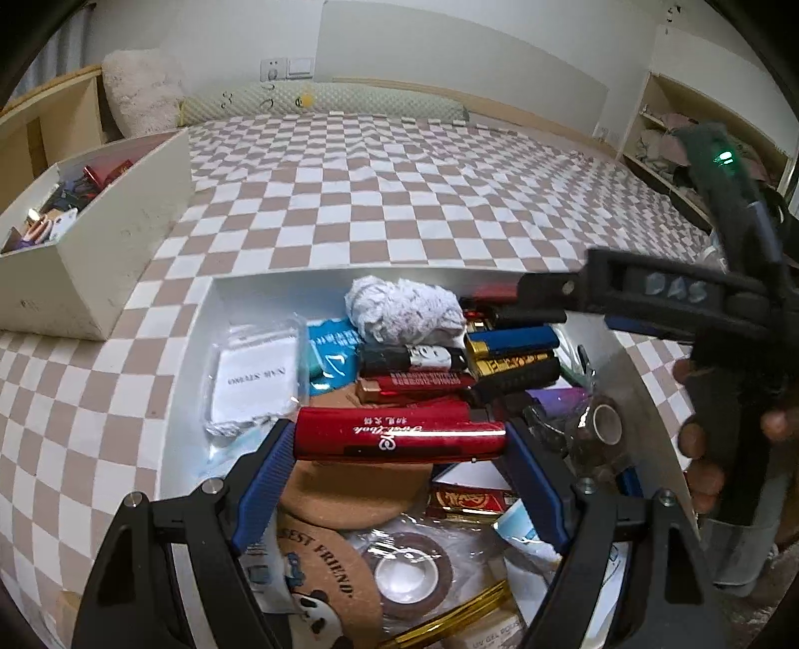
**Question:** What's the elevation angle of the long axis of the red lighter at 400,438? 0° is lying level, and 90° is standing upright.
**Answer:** 8°

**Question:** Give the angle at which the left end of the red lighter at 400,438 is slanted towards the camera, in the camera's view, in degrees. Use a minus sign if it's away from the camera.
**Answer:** 0

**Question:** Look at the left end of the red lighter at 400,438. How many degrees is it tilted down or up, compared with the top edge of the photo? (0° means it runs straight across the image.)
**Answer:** 0°

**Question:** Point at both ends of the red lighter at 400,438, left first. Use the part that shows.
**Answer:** 293,433 and 506,434

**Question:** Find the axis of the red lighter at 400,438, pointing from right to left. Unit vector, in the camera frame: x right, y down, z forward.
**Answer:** x=-1.00, y=0.00, z=0.00

